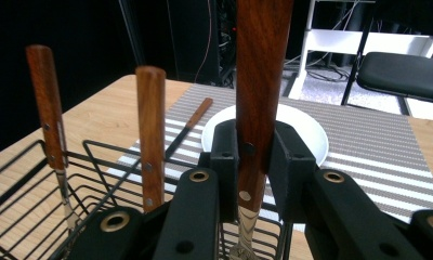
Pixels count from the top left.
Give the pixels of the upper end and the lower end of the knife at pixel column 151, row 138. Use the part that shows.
column 148, row 67 and column 154, row 211
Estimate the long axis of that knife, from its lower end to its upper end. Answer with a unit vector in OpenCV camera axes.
[0.06, -0.93, -0.37]
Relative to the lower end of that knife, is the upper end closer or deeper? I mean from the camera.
closer
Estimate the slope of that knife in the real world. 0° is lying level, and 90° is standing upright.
72 deg
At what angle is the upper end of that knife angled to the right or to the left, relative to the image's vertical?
to the left by 2 deg
